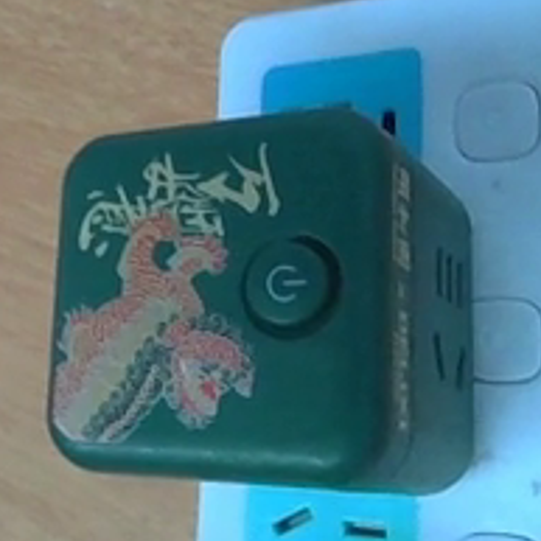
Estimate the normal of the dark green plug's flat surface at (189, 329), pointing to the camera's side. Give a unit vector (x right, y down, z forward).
x=-0.37, y=-0.18, z=-0.91

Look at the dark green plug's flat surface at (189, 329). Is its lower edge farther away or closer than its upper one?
closer

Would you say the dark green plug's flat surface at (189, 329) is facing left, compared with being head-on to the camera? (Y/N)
Y

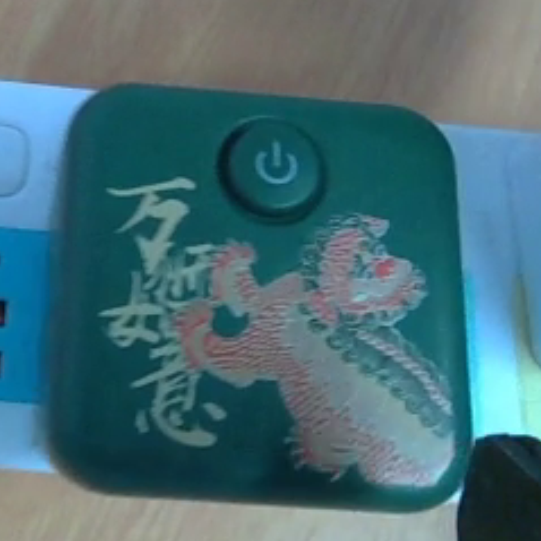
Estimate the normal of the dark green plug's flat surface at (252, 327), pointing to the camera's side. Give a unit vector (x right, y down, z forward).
x=0.27, y=-0.19, z=-0.94

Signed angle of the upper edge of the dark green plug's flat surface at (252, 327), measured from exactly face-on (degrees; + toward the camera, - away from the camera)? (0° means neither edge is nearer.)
-8

